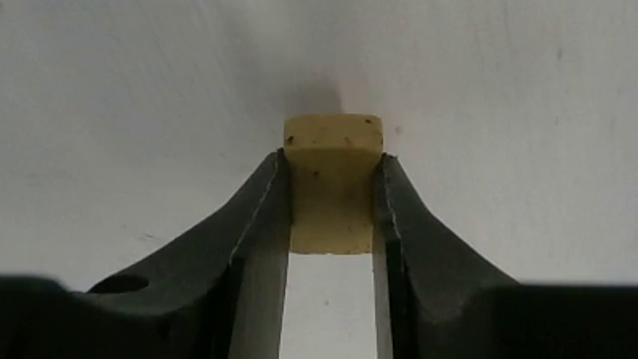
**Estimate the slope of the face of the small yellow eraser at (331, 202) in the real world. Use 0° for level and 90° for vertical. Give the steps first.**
Normal (right, down, forward): x=-0.04, y=0.62, z=-0.78
Up: x=0.01, y=0.66, z=-0.75
Result: 4 deg

